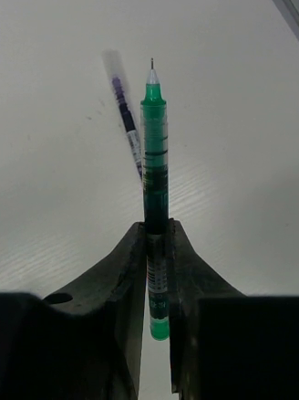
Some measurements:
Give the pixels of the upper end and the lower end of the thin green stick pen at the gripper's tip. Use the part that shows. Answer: (153,59) and (159,339)
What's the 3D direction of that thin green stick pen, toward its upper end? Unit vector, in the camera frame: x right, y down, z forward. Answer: (-0.03, -0.91, -0.41)
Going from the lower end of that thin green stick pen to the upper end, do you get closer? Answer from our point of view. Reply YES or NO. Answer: YES
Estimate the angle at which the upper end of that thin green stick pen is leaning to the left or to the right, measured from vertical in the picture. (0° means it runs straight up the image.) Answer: to the left by 1 deg
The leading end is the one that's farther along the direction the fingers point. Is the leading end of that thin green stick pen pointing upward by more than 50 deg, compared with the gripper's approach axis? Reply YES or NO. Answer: YES
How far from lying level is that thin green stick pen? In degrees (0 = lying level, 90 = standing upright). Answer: 32 deg
